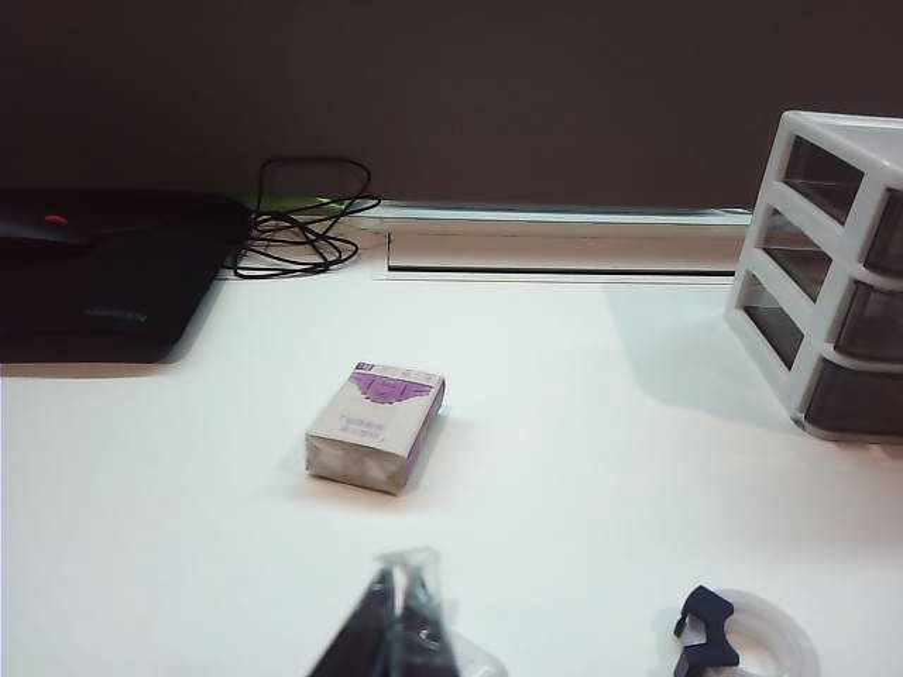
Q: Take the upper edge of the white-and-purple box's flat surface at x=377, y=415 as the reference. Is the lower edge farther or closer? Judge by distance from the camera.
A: Closer
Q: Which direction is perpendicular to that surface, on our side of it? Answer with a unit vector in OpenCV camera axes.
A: [0.00, -0.82, -0.57]
